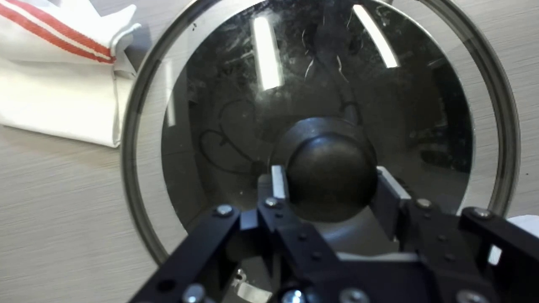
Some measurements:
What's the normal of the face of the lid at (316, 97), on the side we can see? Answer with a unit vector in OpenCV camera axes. [-0.01, 0.09, -1.00]
